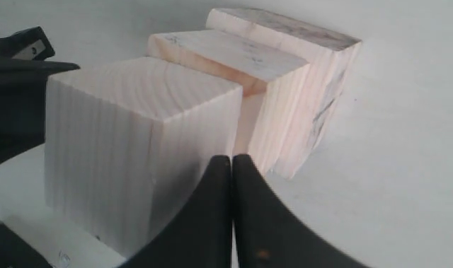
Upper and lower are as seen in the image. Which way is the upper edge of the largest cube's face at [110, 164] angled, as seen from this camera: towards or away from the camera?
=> Towards the camera.
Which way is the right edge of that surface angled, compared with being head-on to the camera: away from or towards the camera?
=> Towards the camera.
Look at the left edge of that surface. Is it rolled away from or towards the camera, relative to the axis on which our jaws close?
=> Away from the camera.
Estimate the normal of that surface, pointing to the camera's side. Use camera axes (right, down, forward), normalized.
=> [-0.44, 0.29, -0.85]
